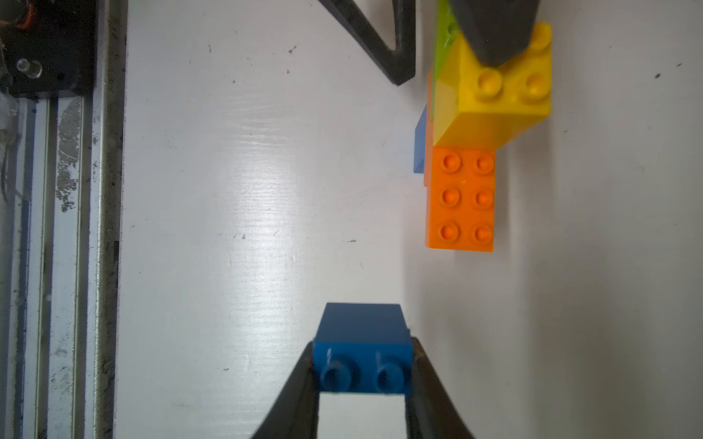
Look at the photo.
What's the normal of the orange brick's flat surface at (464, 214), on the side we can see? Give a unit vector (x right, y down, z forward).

[-0.05, 0.01, -1.00]

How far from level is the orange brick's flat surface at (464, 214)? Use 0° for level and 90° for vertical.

2°

